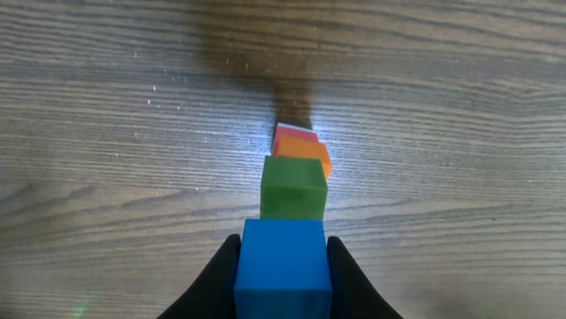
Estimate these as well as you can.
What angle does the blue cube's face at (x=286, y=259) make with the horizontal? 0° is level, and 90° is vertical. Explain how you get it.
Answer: Normal (right, down, forward): x=0.05, y=-0.81, z=-0.58
Up: x=0.00, y=0.40, z=-0.92
Result: 78°
